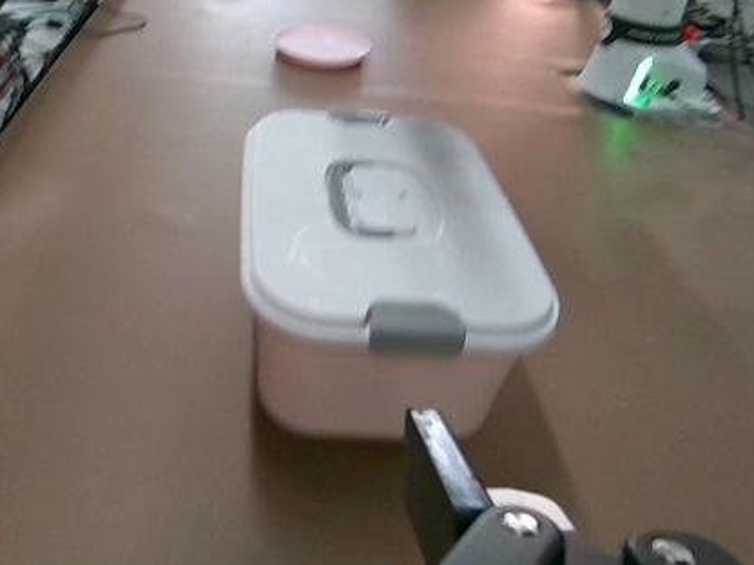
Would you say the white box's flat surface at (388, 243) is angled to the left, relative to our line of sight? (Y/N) N
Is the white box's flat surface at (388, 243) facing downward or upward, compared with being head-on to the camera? upward
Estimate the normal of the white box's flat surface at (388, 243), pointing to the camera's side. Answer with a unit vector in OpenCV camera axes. (0.17, -0.76, -0.62)
